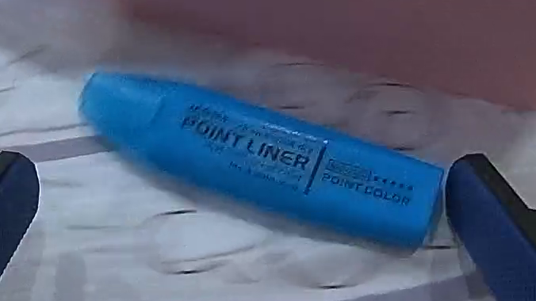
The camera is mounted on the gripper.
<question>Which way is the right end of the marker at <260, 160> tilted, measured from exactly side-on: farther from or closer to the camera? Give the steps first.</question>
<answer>Ends: right <441, 218>; left <82, 90>
Axis, left to right (right, down, forward): [0.91, 0.32, -0.27]
Result: closer to the camera</answer>
